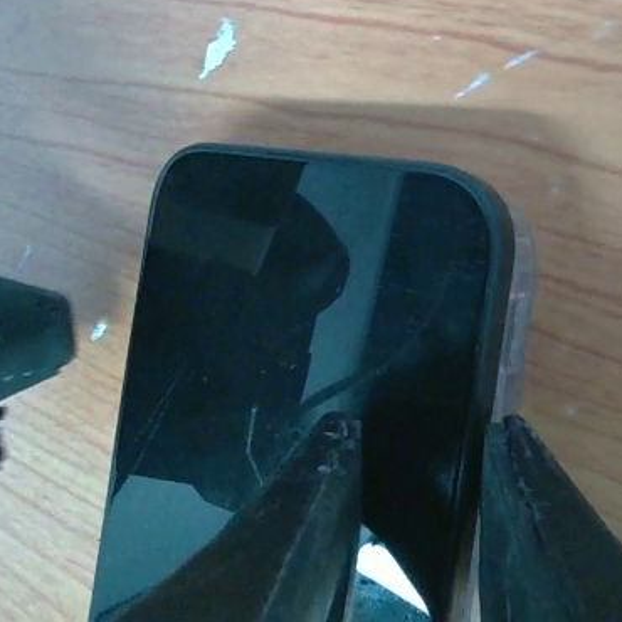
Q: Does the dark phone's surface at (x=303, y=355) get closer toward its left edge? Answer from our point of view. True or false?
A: False
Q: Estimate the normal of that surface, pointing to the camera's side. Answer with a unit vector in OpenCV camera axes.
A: x=-0.61, y=0.03, z=-0.79
